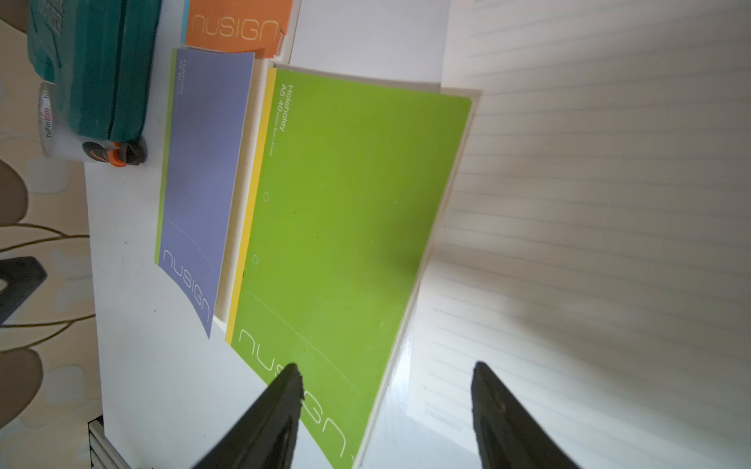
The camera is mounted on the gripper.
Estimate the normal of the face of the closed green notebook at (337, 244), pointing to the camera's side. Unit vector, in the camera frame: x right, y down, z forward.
[-0.49, 0.06, -0.87]

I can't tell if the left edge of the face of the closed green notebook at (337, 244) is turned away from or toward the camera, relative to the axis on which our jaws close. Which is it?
away from the camera

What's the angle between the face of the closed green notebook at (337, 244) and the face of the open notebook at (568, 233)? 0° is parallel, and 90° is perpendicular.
0°

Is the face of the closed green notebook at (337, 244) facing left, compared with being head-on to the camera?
yes

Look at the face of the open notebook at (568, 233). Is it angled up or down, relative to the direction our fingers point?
up

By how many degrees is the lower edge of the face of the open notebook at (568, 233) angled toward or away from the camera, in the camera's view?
3° away from the camera

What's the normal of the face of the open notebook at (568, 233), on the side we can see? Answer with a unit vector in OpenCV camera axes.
[-0.49, 0.06, -0.87]

